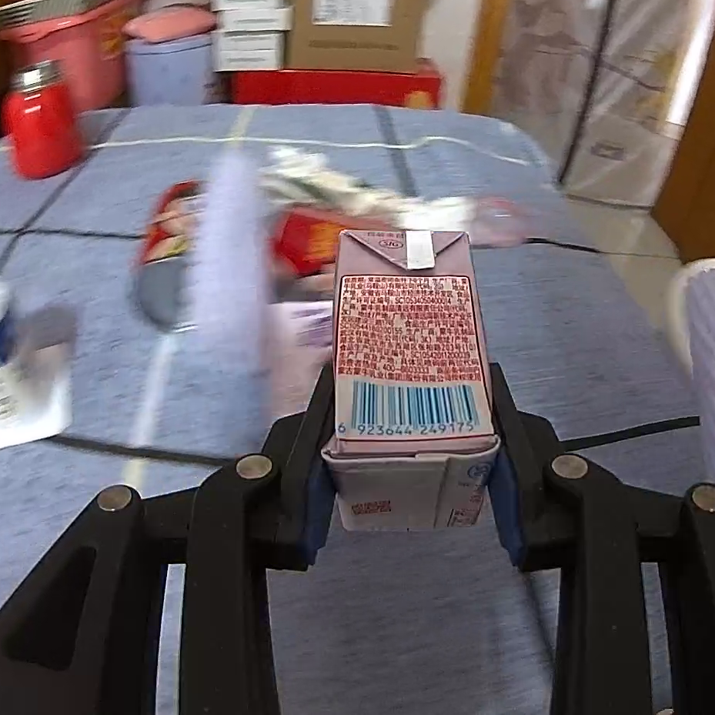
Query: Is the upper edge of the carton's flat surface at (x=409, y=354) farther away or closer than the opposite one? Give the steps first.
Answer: Normal (right, down, forward): [-0.01, -0.58, -0.81]
Result: Farther away
